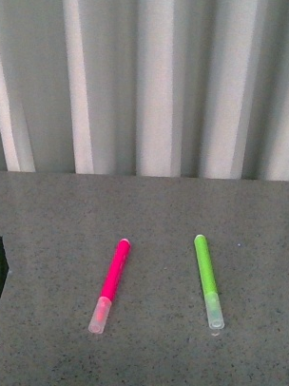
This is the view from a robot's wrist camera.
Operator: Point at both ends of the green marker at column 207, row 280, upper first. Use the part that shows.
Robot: column 199, row 235 and column 217, row 328
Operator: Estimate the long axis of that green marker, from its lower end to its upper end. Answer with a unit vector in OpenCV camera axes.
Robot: (0.00, -0.55, 0.84)
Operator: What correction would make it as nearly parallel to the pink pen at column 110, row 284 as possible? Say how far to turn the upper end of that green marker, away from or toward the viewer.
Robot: 0°
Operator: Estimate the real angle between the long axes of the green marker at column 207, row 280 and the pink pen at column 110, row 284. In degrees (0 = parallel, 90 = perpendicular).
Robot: 11°
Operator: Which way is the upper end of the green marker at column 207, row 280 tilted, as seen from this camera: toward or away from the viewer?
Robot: away
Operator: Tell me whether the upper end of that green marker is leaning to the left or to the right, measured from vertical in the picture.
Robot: left
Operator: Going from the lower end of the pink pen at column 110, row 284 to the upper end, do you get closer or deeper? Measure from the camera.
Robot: deeper
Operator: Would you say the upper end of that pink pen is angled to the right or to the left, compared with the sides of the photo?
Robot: right
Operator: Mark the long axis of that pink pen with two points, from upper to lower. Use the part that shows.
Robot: column 126, row 239 and column 94, row 333
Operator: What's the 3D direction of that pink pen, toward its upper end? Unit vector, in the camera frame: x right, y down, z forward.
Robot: (0.18, -0.56, 0.81)
